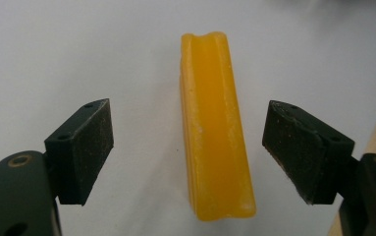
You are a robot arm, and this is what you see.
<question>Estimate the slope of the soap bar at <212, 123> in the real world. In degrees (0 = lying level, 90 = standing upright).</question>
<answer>1 degree</answer>
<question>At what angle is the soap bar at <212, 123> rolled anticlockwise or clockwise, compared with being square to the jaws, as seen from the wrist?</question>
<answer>5 degrees anticlockwise</answer>
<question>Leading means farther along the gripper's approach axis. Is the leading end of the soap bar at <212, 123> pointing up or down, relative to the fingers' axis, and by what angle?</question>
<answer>55 degrees up</answer>
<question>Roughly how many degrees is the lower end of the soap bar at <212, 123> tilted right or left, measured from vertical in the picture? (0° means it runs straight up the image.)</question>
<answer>8 degrees right</answer>
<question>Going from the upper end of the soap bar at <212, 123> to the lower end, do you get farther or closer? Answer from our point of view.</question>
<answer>closer</answer>
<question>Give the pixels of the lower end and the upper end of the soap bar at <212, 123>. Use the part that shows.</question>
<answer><225, 219> and <199, 31></answer>
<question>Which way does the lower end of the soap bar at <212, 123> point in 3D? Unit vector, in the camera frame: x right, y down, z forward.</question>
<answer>[0.10, 0.95, -0.29]</answer>
